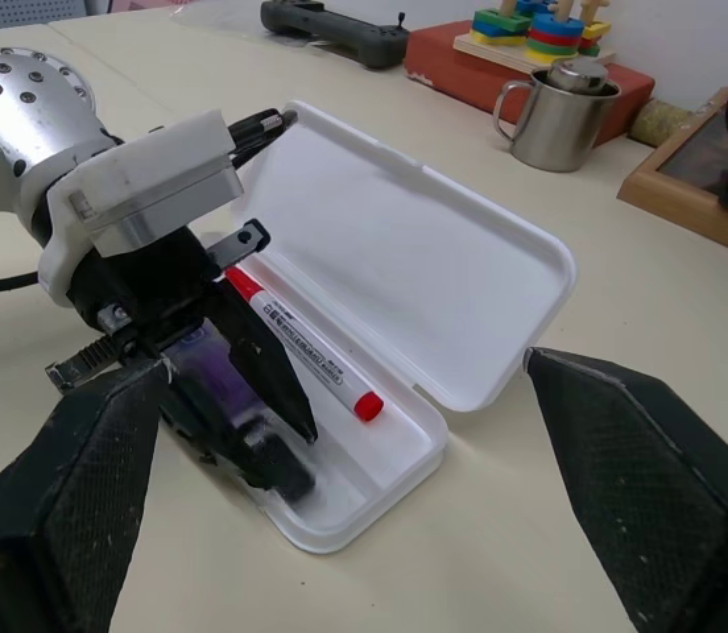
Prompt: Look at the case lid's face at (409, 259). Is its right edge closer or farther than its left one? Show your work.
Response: Normal (right, down, forward): [-0.55, 0.00, -0.84]
Result: closer

